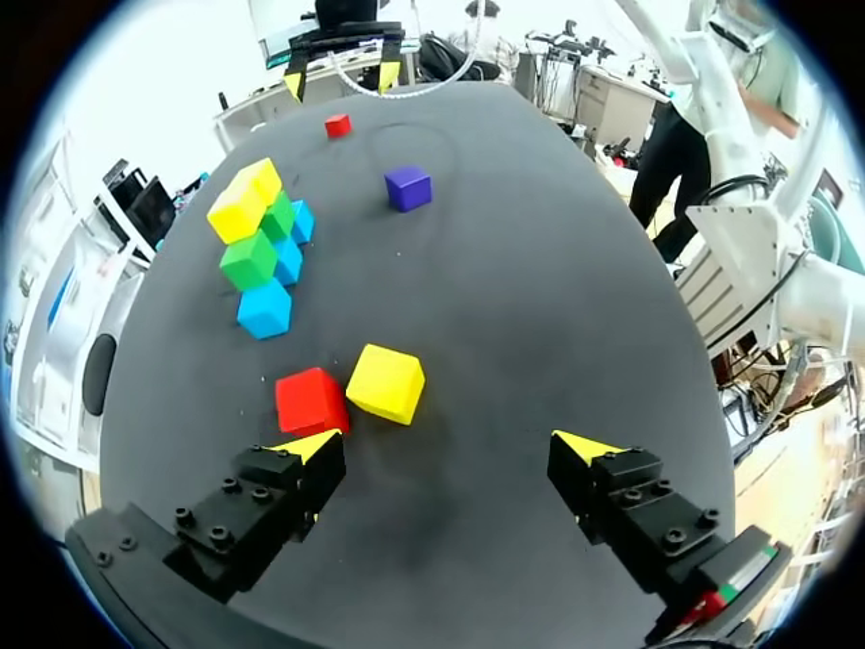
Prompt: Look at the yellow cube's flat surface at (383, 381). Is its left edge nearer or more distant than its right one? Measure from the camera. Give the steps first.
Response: Normal (right, down, forward): x=-0.07, y=-0.48, z=-0.88
Result: More distant.

